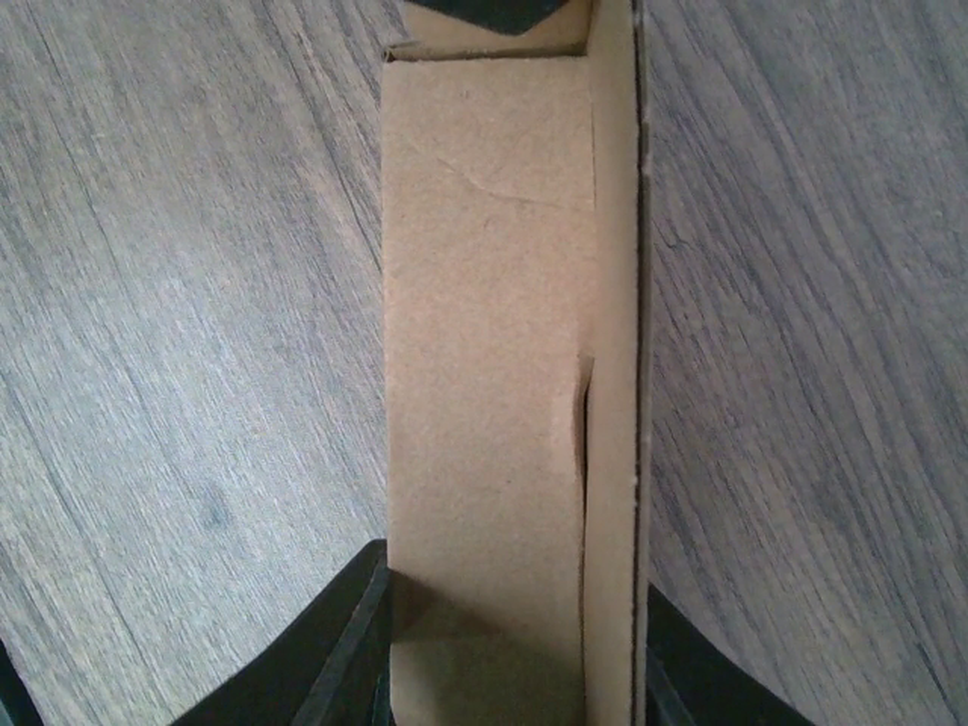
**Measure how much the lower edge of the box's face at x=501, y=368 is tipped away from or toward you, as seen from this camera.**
toward me by 2 degrees

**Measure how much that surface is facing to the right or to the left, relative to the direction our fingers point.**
to the left by 1 degree

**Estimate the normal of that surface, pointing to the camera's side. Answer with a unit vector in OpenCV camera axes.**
x=-0.03, y=-0.04, z=-1.00

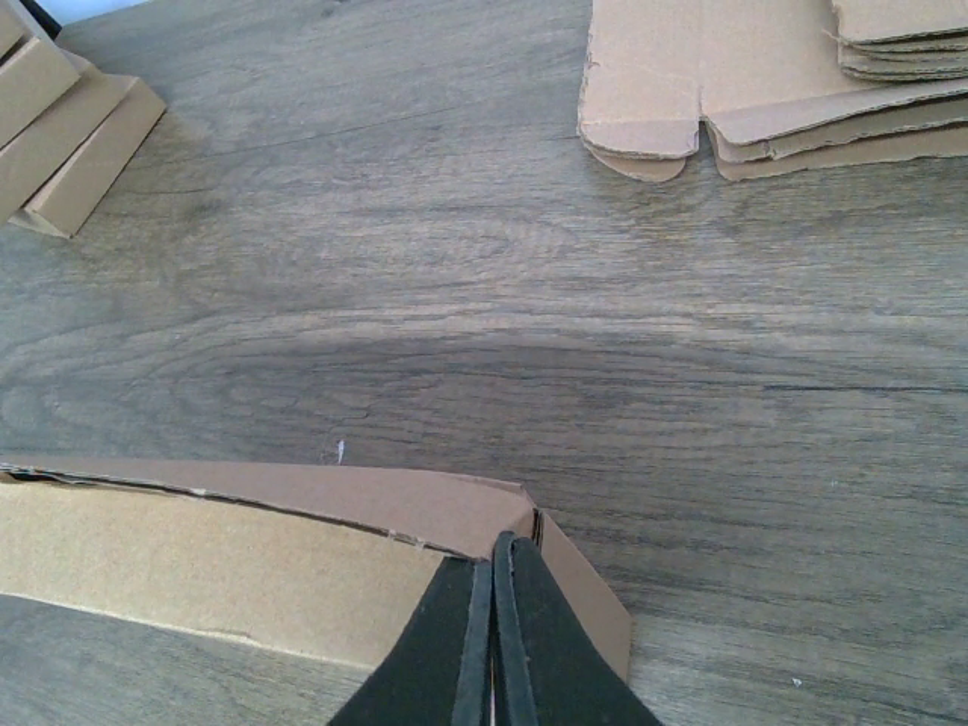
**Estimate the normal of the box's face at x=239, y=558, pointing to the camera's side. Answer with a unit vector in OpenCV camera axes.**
x=-0.34, y=-0.30, z=-0.89

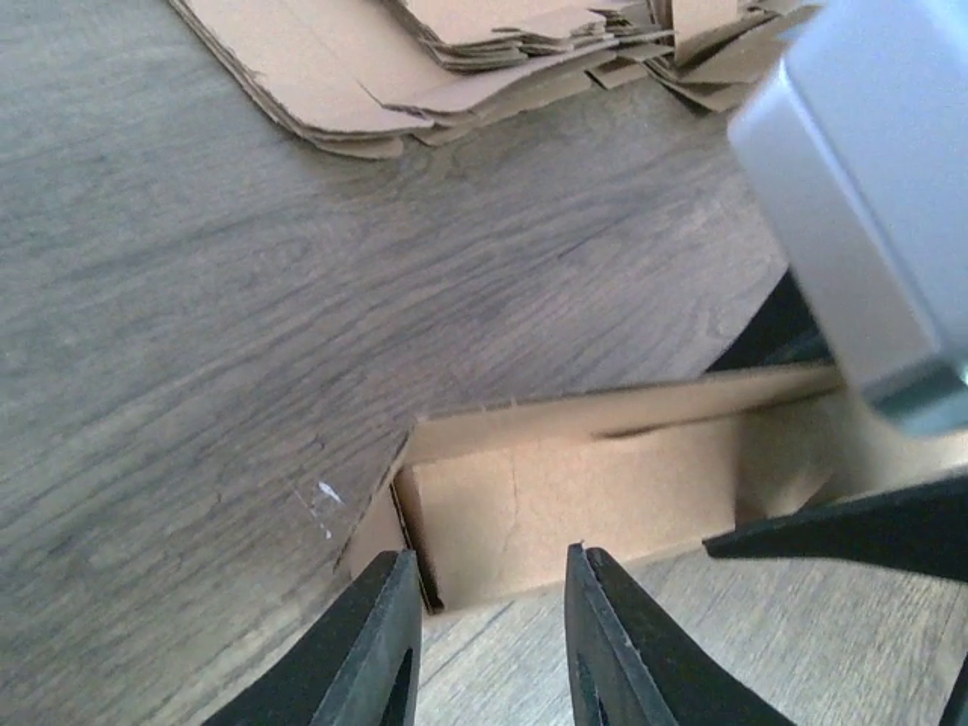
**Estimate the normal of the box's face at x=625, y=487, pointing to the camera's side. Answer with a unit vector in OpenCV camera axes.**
x=0.29, y=-0.36, z=-0.89

